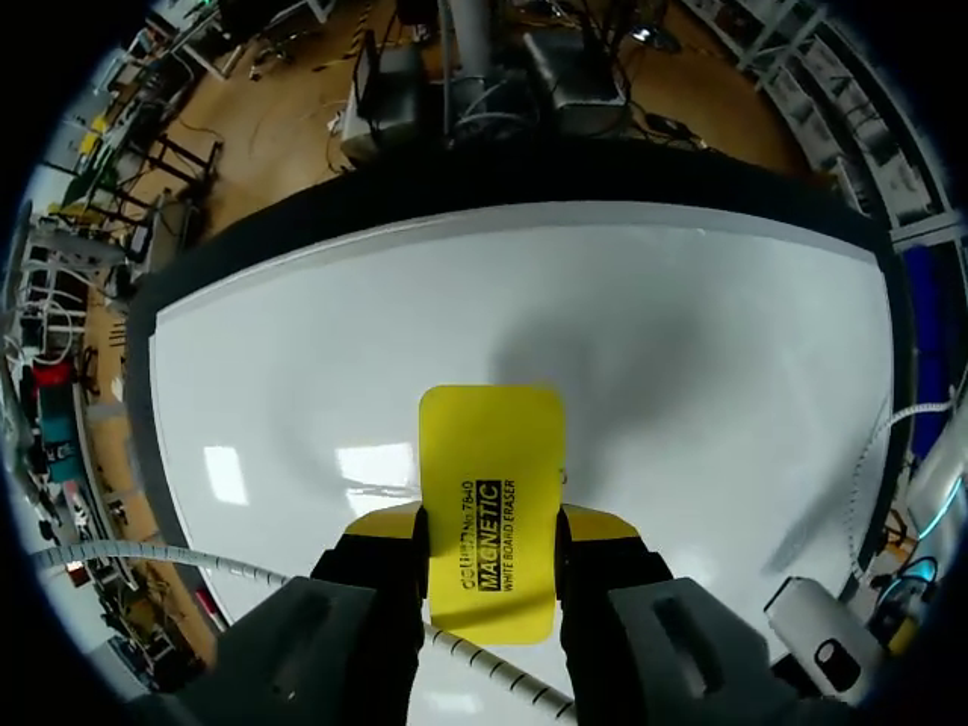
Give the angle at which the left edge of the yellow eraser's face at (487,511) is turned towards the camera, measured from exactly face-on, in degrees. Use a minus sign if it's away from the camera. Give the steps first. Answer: Normal (right, down, forward): [-0.05, -0.13, -0.99]
Result: -2
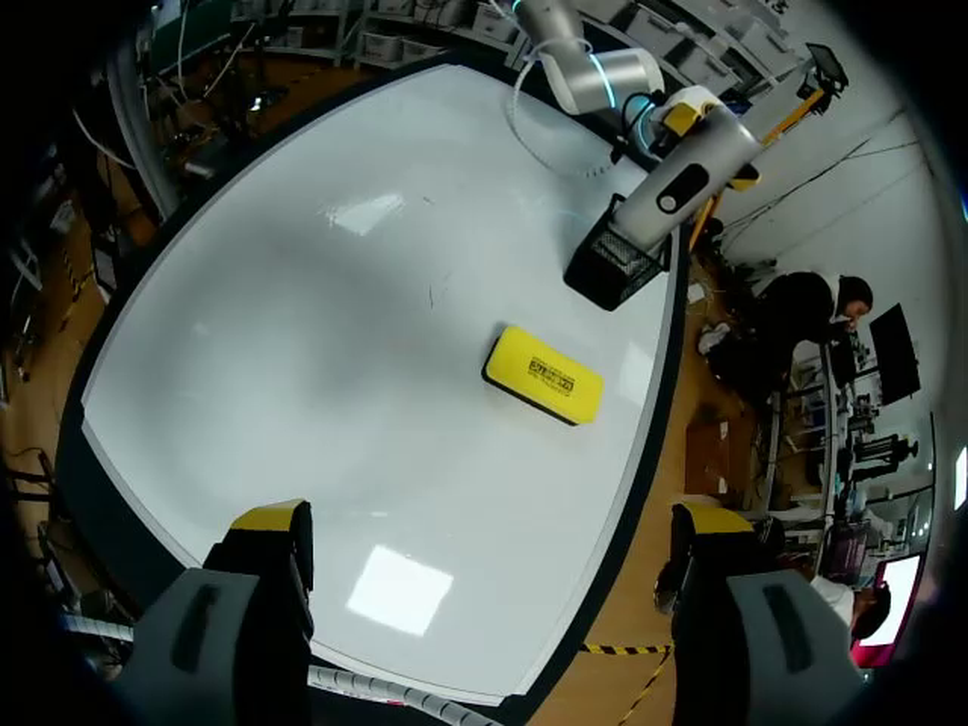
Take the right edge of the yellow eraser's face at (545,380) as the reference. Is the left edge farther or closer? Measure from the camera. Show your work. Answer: Normal (right, down, forward): [0.26, -0.25, -0.93]
Result: Closer.
